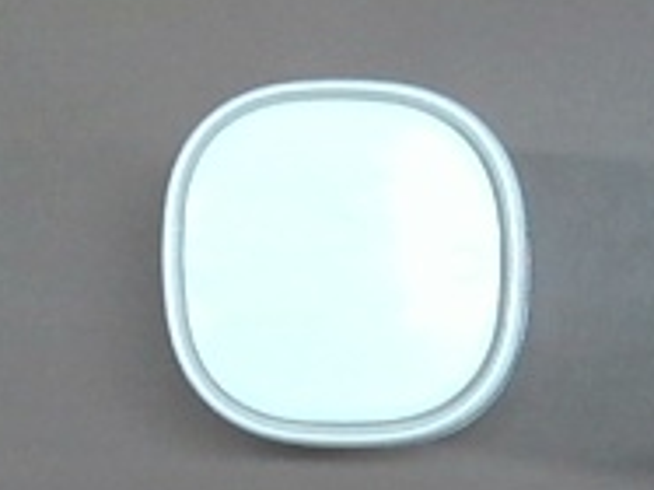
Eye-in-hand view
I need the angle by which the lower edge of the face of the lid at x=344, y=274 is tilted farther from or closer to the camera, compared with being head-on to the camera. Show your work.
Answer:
Normal (right, down, forward): [-0.16, -0.09, -0.98]
Result: closer by 4°
